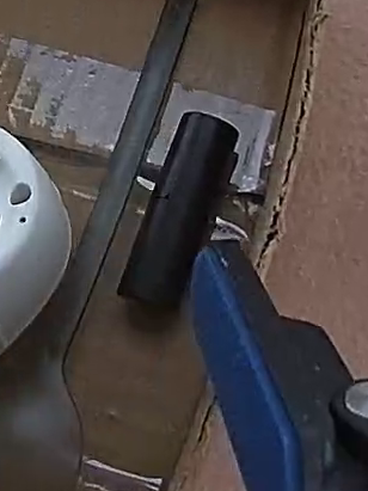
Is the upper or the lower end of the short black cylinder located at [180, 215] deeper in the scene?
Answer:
upper
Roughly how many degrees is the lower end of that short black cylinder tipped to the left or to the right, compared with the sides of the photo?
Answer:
22° left
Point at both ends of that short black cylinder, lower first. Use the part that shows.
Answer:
[139, 311] and [219, 118]
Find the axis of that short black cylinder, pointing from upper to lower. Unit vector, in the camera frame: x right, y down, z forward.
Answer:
x=-0.37, y=0.91, z=-0.19
